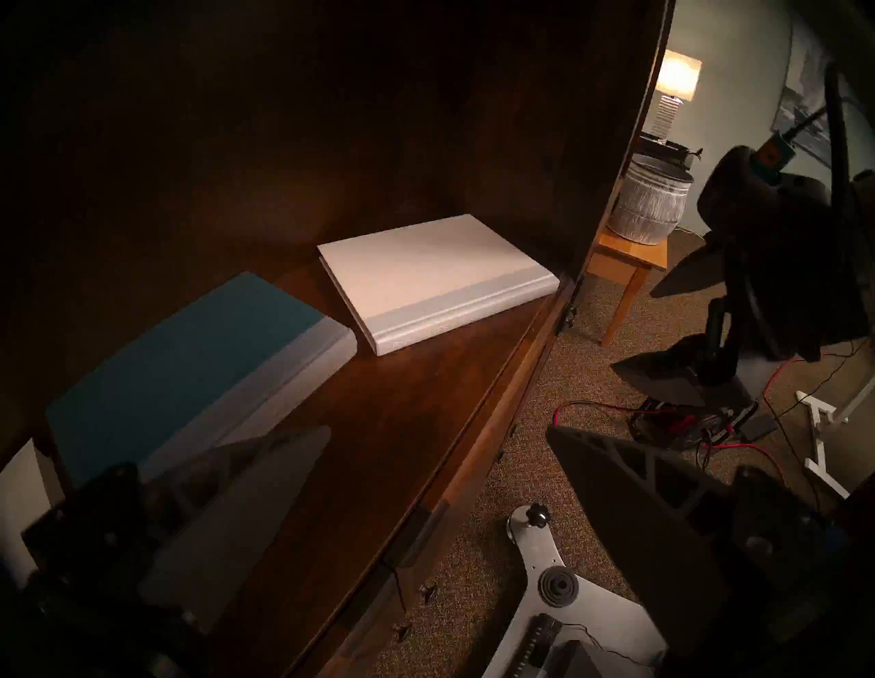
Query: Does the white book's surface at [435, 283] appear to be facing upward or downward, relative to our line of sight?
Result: Up
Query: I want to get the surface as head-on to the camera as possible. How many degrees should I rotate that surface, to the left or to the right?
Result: Turn it left by 6°
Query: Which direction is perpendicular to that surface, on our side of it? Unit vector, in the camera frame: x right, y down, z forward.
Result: (0.07, -0.70, -0.71)
